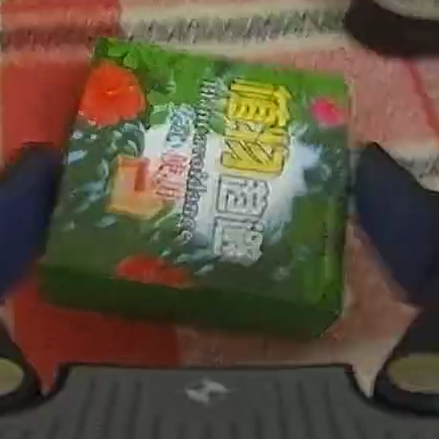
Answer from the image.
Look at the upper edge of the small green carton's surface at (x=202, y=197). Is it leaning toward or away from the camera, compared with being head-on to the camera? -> away
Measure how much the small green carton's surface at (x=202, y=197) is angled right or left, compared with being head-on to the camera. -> 8° right
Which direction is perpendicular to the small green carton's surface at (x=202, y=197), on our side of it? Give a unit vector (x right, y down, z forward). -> (0.14, -0.41, -0.90)
